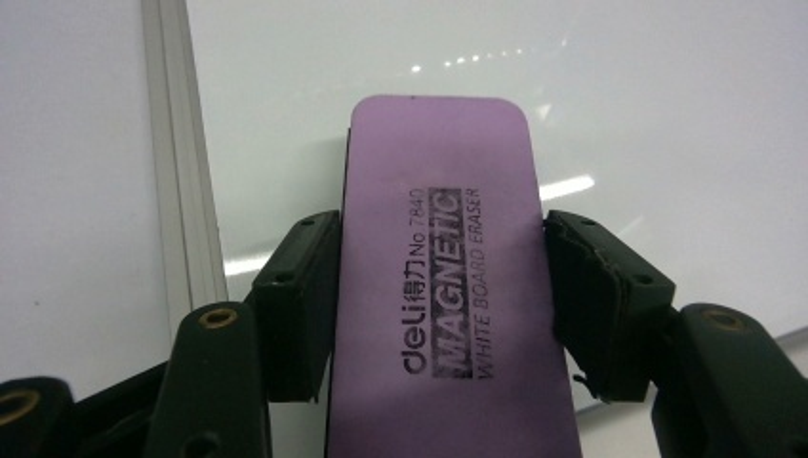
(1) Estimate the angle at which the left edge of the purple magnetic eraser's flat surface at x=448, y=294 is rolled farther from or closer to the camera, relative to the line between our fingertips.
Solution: closer to the camera by 2 degrees
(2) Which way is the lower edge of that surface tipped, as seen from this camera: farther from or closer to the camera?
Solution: closer to the camera
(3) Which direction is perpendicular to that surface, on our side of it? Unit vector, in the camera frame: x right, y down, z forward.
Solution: [0.03, -0.42, -0.91]
